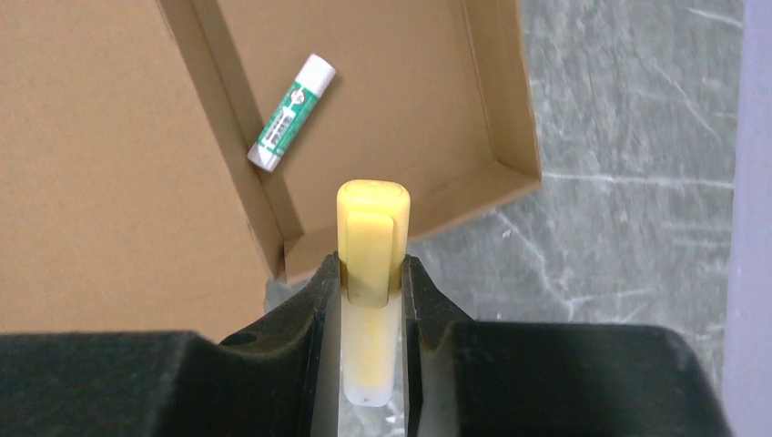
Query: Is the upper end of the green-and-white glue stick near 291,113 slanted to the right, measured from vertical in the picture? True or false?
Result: True.
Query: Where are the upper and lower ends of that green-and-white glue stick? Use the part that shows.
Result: 324,59 and 258,166
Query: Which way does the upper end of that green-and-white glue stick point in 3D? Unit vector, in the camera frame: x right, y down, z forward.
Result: [0.54, -0.83, -0.09]
